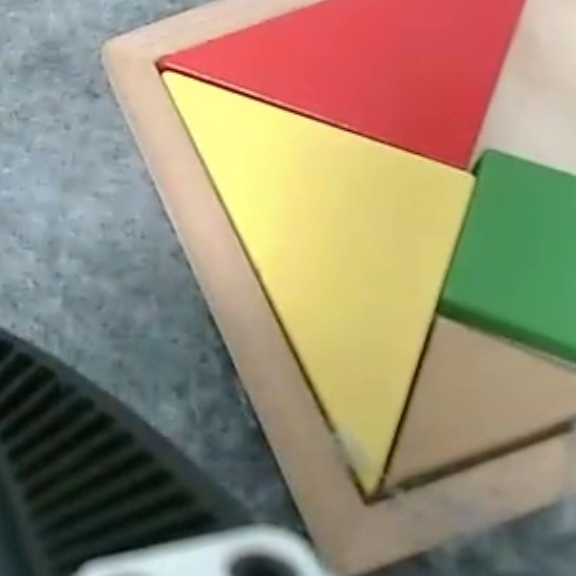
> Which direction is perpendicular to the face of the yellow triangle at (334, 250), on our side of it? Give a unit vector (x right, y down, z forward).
x=0.14, y=-0.29, z=-0.95
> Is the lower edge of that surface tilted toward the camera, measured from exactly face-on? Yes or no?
yes
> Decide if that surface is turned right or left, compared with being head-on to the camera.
right
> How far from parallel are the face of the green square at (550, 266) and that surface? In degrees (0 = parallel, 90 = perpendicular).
0°
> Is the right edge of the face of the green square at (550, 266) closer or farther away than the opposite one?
farther away
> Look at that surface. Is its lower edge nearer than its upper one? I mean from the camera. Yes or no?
yes
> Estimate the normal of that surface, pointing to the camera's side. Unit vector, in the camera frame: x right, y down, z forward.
x=0.14, y=-0.29, z=-0.95
